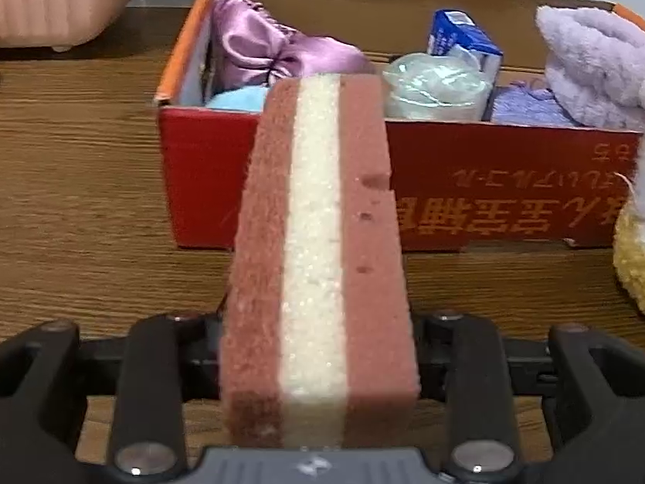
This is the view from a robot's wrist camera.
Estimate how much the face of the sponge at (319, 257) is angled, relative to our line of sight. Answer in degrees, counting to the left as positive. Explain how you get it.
Normal (right, down, forward): [-0.02, -0.69, -0.72]
Result: 2

